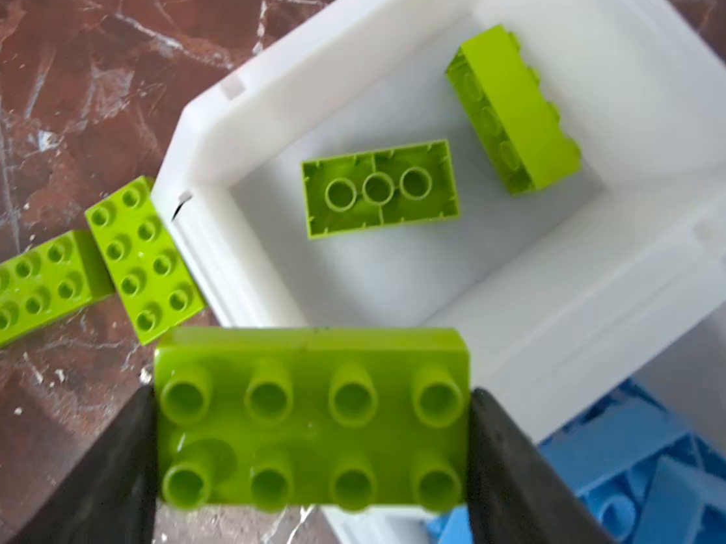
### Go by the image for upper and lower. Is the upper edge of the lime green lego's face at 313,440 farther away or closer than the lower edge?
closer

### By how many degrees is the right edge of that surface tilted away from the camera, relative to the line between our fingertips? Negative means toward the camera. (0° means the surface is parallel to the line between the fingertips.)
-2

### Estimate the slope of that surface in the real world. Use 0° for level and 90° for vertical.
9°

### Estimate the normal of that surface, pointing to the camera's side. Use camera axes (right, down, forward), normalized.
[0.10, 0.22, -0.97]

